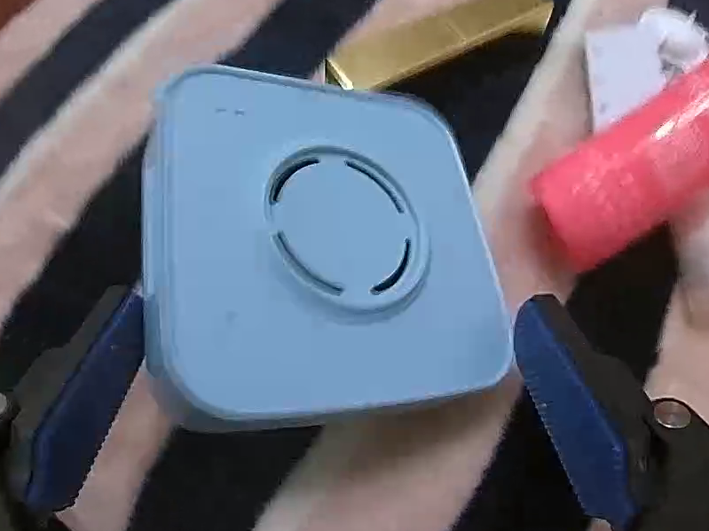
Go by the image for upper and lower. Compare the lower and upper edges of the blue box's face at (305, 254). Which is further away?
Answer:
The upper edge
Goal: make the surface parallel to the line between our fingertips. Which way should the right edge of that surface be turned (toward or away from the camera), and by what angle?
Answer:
Turn it toward the camera by 20°
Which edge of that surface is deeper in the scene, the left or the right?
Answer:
The right edge
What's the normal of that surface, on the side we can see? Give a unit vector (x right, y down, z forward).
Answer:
[0.39, -0.35, -0.85]
